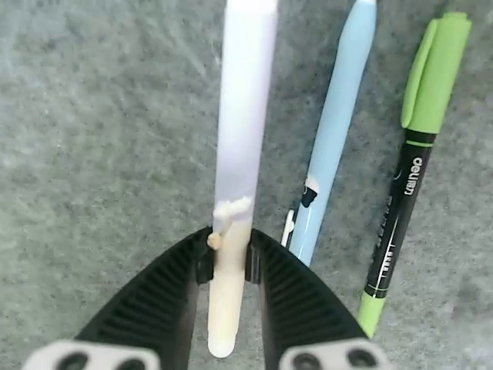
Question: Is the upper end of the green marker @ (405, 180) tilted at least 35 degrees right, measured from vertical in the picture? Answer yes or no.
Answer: No.

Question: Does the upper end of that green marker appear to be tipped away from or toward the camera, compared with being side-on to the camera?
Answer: Toward.

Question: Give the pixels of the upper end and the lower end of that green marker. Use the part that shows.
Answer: (449, 11) and (365, 334)

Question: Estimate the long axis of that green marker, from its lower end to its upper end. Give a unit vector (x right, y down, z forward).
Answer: x=0.08, y=-0.93, z=-0.36

